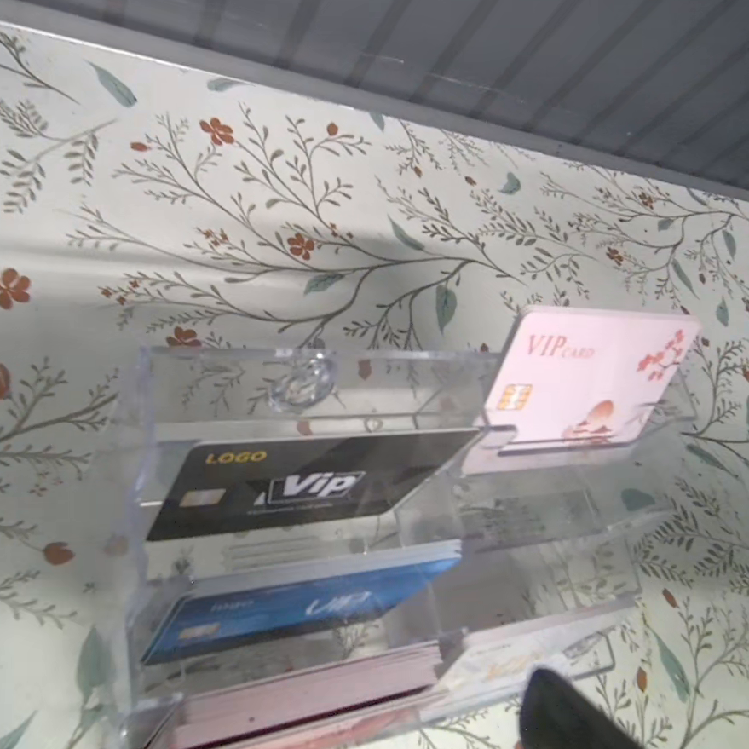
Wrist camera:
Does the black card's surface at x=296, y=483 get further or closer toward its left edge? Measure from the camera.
closer

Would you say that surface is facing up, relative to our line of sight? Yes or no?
no

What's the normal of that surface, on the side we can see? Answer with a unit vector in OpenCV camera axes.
(0.36, 0.81, -0.46)

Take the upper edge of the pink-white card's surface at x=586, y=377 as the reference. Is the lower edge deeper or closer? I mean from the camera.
deeper

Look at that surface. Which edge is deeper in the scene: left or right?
the right edge

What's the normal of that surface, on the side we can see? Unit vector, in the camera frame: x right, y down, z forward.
(0.53, 0.48, -0.70)

